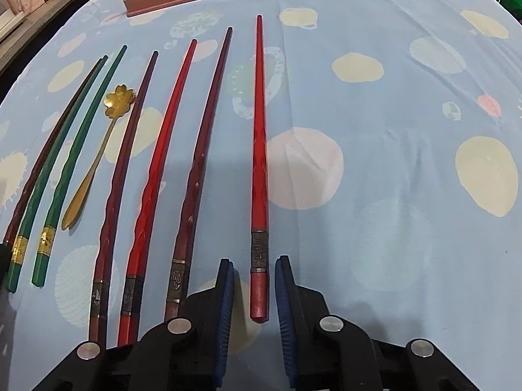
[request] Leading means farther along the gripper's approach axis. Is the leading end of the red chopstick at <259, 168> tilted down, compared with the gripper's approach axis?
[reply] nope
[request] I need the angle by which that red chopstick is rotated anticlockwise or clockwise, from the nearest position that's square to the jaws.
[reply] 1° clockwise
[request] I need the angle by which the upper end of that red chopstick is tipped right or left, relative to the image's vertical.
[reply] 0°
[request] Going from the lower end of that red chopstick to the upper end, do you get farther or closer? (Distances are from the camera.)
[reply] farther
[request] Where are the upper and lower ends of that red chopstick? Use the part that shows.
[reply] <259, 15> and <259, 322>
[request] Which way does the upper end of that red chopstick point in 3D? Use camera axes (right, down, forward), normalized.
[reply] [0.00, -0.87, 0.49]
